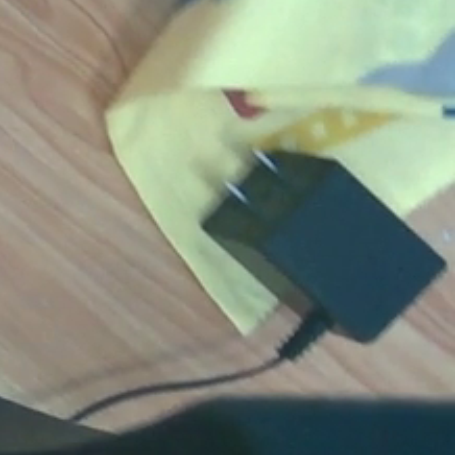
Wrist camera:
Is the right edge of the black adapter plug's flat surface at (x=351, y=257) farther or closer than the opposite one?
Farther.
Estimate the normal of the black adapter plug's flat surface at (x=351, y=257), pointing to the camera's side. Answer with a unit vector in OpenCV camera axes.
x=0.60, y=0.19, z=-0.78
